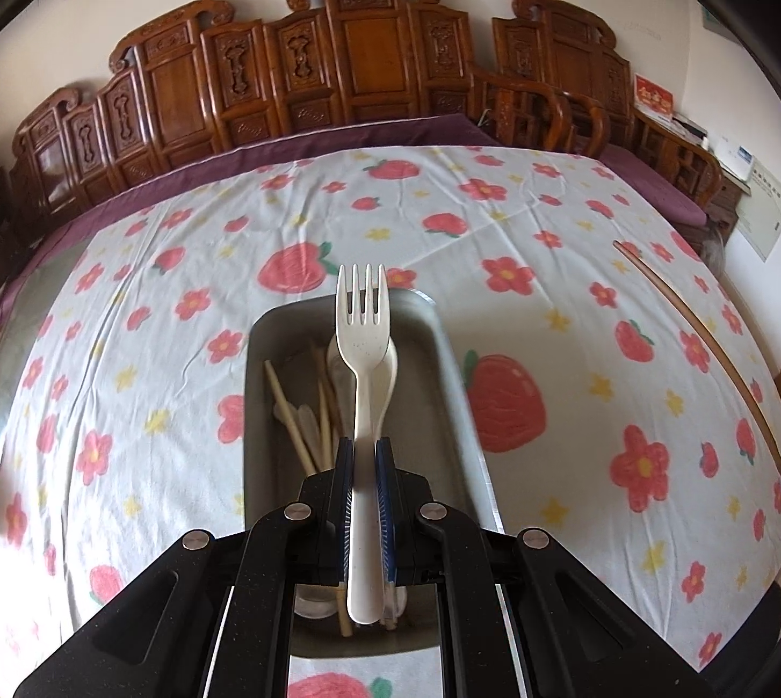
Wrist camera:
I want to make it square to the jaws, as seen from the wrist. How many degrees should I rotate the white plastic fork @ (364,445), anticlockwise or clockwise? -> turn it clockwise by 1°
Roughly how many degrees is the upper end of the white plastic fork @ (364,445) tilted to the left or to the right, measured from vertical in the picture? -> 0°
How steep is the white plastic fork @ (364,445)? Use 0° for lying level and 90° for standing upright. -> 5°
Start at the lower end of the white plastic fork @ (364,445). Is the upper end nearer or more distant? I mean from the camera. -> more distant
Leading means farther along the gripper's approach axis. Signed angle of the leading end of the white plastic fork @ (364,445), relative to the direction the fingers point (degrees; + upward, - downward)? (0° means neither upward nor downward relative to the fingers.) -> 47
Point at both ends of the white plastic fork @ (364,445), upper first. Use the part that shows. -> (363,264) and (366,624)
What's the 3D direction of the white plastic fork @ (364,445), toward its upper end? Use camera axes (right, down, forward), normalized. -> x=-0.05, y=-0.86, z=0.51
